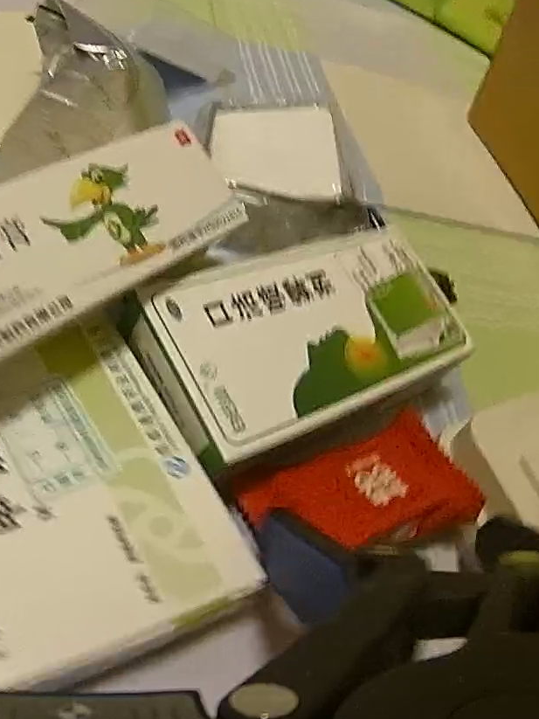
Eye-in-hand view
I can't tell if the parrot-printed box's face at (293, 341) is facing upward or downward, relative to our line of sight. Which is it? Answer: up
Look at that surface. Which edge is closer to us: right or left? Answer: left
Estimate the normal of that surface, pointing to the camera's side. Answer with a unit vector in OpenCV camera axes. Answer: [0.41, -0.51, -0.75]
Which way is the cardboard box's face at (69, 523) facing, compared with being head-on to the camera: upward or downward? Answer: up
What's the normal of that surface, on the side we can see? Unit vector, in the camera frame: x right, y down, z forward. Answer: [0.33, -0.61, -0.72]
